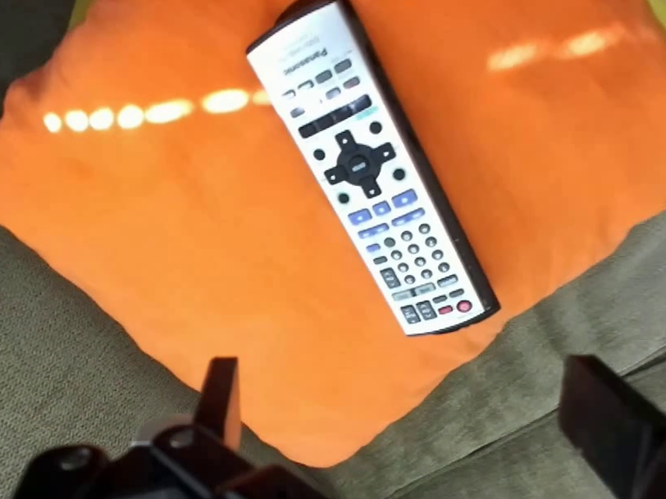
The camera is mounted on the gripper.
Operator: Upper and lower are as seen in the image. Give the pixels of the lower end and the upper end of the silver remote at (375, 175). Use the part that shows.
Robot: (456, 332) and (289, 8)
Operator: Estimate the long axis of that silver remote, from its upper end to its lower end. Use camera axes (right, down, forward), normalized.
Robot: [0.47, 0.81, 0.35]
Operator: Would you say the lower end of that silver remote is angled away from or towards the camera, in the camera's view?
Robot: Away
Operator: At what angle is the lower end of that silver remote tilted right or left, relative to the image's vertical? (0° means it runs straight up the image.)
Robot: Right by 27°
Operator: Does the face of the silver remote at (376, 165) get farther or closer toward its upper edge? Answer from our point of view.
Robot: Closer
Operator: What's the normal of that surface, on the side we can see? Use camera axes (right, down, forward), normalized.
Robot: [-0.13, 0.46, -0.88]
